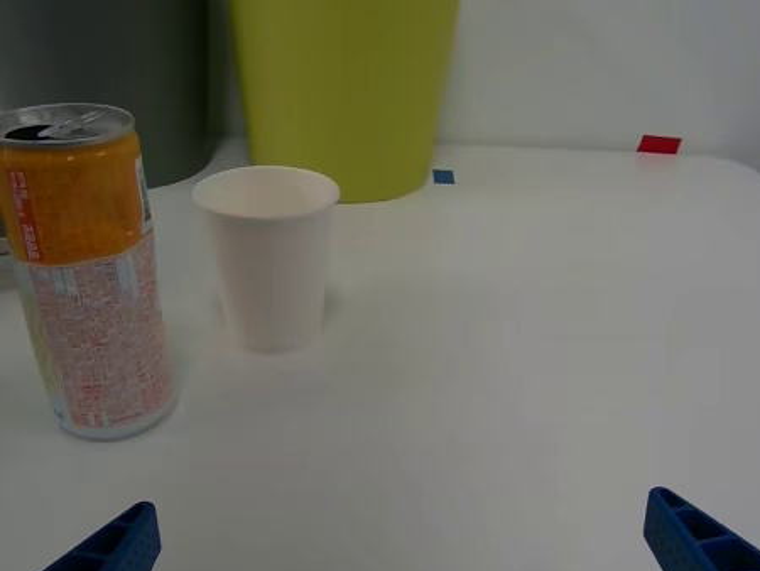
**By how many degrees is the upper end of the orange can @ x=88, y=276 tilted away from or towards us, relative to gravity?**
Towards us by 1°

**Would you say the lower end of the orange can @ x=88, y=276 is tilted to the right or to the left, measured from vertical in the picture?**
To the right

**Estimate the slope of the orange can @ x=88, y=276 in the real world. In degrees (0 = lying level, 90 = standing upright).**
87°

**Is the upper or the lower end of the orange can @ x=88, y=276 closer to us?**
The upper end

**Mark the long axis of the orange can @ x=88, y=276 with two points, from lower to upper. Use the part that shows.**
x=113, y=437 and x=62, y=105

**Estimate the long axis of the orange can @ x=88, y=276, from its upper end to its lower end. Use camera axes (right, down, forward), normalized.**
(-0.09, 0.87, 0.48)

